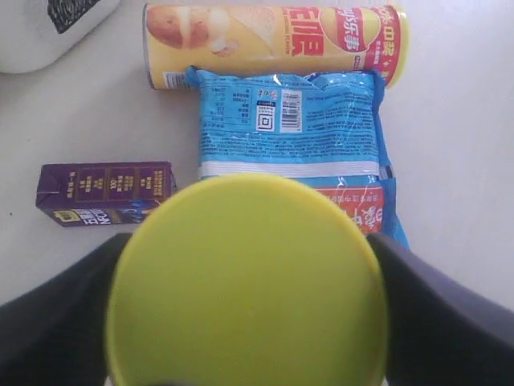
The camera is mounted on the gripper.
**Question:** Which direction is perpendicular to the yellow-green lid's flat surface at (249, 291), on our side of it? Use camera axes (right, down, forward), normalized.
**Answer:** [0.07, -0.08, -0.99]

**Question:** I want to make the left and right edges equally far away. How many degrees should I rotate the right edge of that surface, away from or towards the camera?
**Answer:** Turn it 3 deg towards the camera.

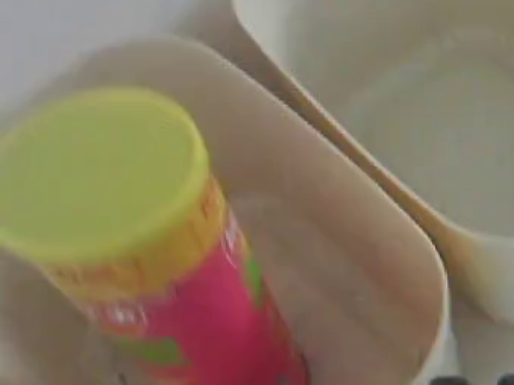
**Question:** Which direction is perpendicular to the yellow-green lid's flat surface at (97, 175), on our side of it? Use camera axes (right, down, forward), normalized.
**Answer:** [-0.29, -0.48, -0.83]

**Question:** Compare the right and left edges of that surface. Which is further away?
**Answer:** The left edge.

